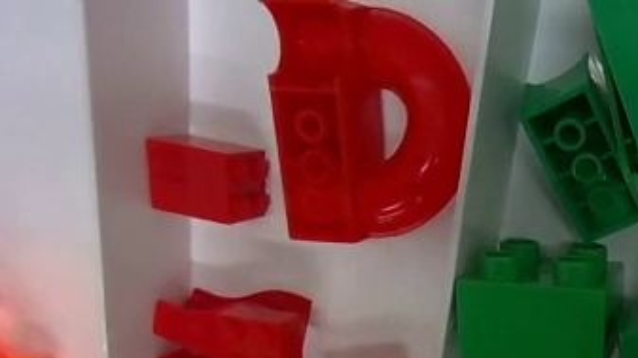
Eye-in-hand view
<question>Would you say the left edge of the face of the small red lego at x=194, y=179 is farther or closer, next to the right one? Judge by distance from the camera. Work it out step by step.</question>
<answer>Normal (right, down, forward): x=-0.43, y=0.04, z=-0.90
Result: farther</answer>
